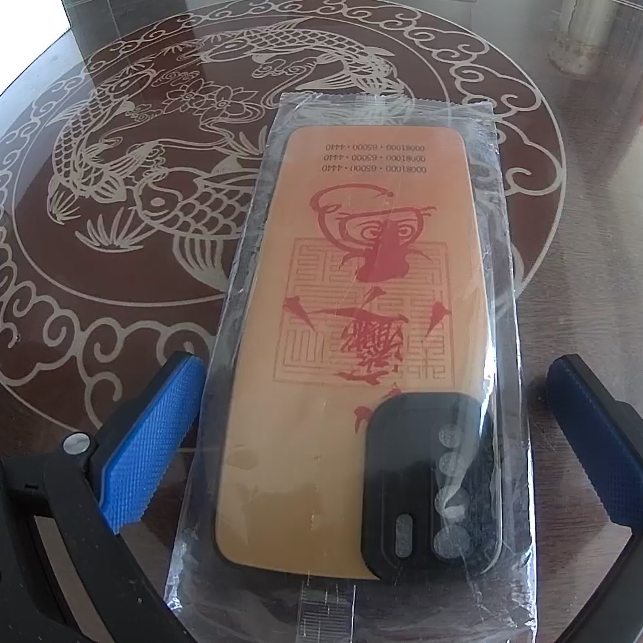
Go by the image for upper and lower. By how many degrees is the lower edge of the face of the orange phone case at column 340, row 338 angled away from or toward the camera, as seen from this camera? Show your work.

Normal (right, down, forward): [-0.11, -0.44, -0.89]
Result: 24° toward

